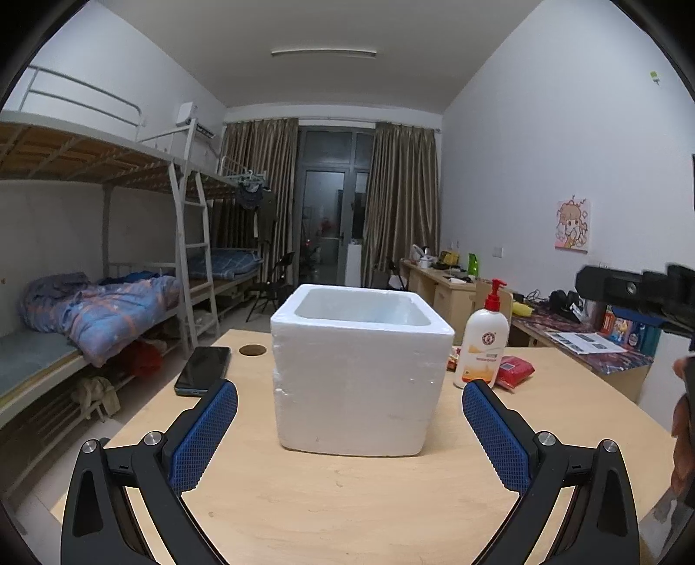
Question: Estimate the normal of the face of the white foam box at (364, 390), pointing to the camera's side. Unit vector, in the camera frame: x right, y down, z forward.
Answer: [-0.01, 0.18, -0.98]

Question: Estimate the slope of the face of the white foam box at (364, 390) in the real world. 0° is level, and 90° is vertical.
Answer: 89°

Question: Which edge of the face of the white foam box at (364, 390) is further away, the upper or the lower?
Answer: lower

